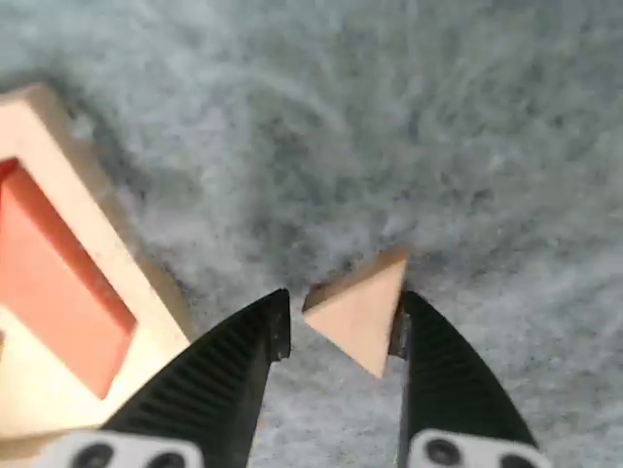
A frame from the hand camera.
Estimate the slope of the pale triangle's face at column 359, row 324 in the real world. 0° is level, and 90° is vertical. 5 deg
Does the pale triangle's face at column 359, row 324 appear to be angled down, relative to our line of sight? yes
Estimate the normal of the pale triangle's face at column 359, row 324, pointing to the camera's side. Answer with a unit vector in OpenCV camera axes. x=0.02, y=0.50, z=-0.87
